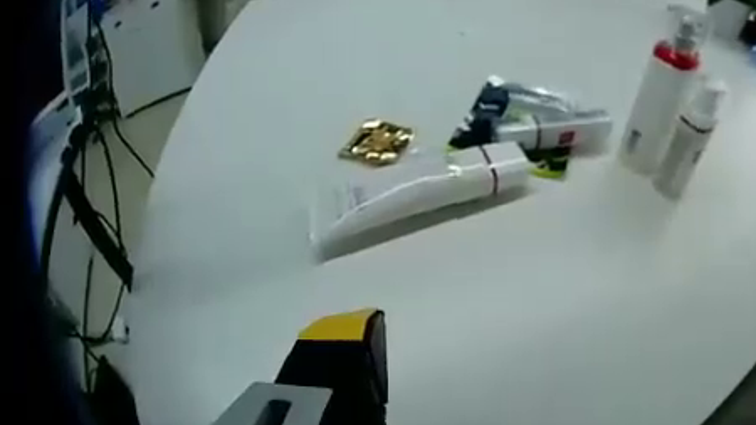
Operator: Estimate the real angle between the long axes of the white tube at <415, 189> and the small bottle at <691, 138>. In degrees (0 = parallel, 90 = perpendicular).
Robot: 84 degrees.
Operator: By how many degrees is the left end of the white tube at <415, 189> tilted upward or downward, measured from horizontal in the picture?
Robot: 17 degrees down.
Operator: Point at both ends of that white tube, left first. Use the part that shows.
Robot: <305, 224> and <527, 156>
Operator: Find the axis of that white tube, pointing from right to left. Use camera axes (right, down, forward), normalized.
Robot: x=-0.95, y=0.30, z=0.04
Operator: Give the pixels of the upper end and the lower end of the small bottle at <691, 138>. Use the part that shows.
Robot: <716, 81> and <664, 194>
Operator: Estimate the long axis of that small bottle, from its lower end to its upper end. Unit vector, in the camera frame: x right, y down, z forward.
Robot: x=-0.14, y=-0.69, z=-0.71
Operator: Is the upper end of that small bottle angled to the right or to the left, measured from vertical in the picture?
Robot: Right.
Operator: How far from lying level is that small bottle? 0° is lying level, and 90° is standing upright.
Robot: 87 degrees.
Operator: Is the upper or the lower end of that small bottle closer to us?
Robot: Upper.
